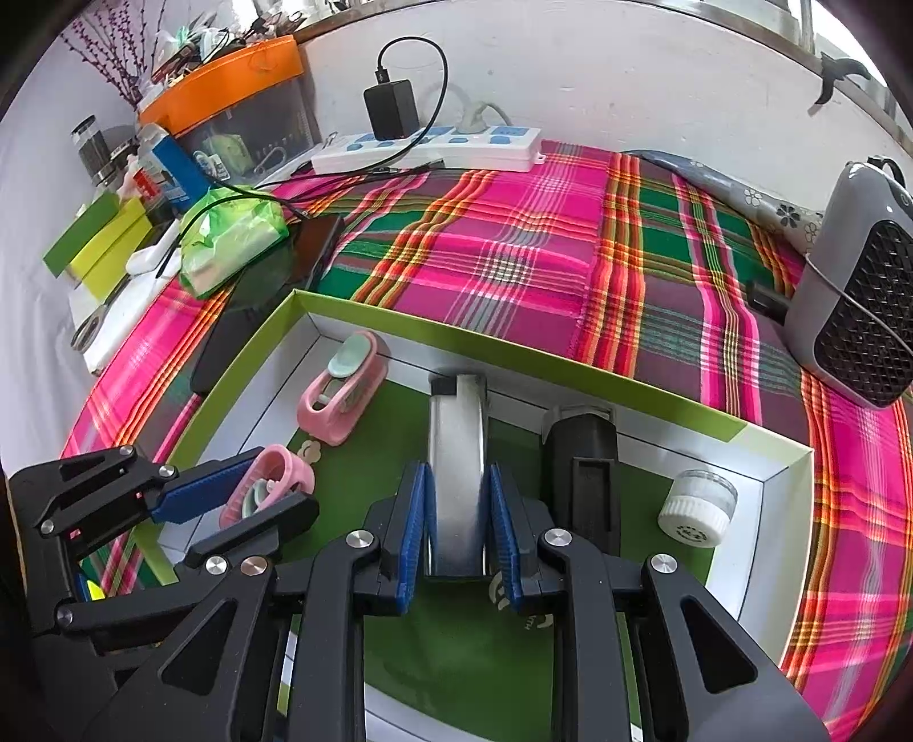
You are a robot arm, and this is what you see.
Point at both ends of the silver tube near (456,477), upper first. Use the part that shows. (456,373) and (455,580)
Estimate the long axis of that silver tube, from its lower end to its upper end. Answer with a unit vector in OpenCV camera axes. x=0.01, y=-0.89, z=0.46
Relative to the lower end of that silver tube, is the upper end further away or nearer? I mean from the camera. Further away.
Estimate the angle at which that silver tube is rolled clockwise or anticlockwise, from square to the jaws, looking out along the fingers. Clockwise by 1°.
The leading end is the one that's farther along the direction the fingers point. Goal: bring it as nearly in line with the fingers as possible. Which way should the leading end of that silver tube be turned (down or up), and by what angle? Turn it down by 50°.
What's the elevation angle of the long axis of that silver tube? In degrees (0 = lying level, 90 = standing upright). 8°.
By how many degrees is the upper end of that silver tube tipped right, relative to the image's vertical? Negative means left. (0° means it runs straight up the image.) 0
